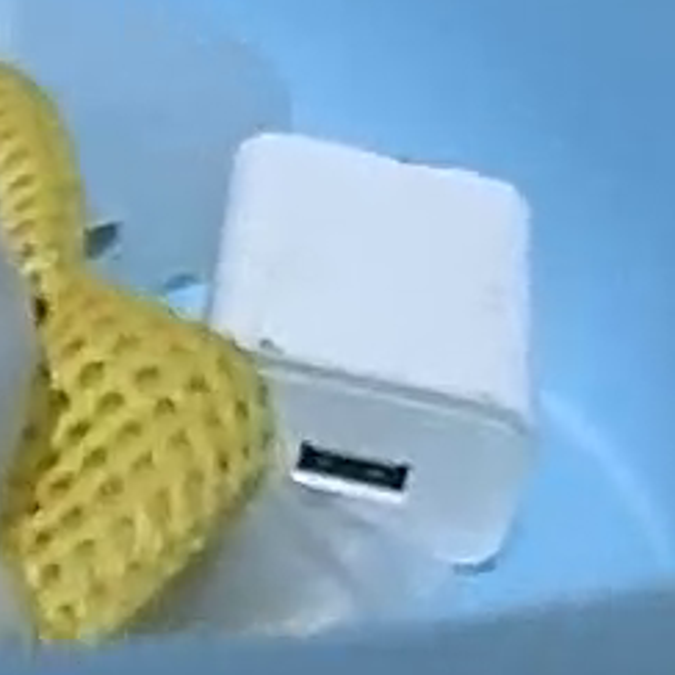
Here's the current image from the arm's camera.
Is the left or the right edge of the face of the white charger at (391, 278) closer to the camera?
the left edge
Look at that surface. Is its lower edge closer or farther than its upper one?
closer
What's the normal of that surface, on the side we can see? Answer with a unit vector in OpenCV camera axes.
(0.16, -0.74, -0.65)
